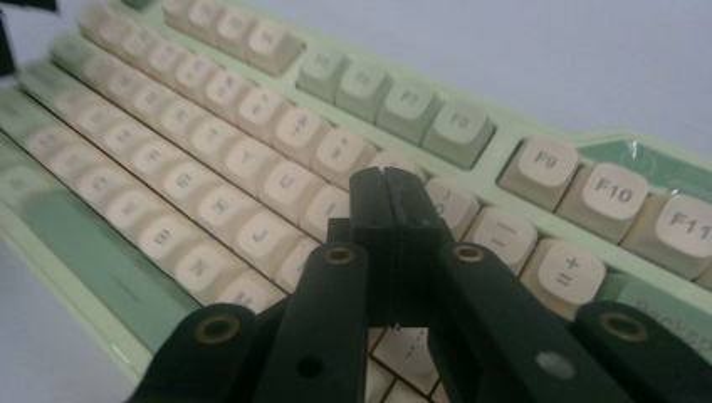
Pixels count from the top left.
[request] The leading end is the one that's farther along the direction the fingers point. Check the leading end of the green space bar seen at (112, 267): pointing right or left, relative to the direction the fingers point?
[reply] Left
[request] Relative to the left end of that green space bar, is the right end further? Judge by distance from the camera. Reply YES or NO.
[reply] NO
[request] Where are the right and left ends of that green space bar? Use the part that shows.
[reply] (175, 330) and (40, 196)
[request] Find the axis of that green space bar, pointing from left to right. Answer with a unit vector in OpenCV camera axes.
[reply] x=0.80, y=0.47, z=-0.37
